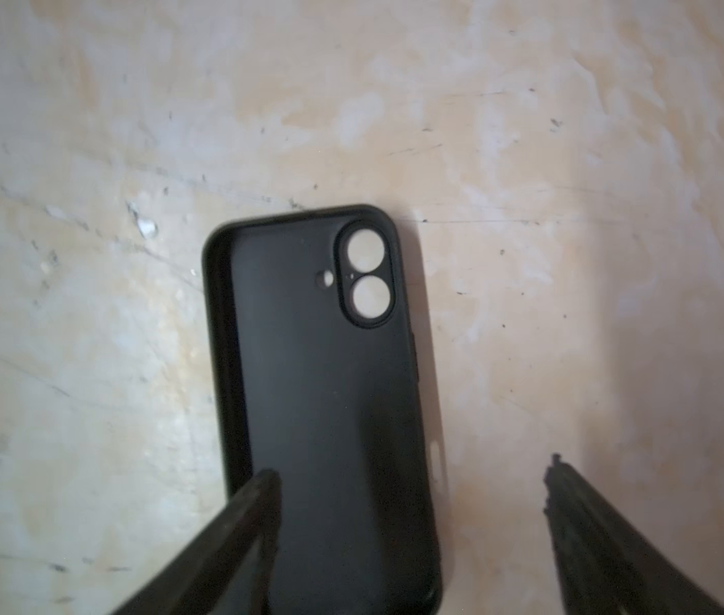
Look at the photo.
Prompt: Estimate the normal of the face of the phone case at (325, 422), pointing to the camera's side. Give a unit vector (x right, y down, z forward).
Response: [-0.07, -0.03, -1.00]

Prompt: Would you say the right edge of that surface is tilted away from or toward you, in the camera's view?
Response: Toward.

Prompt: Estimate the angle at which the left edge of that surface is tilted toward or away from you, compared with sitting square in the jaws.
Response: Toward by 4 degrees.

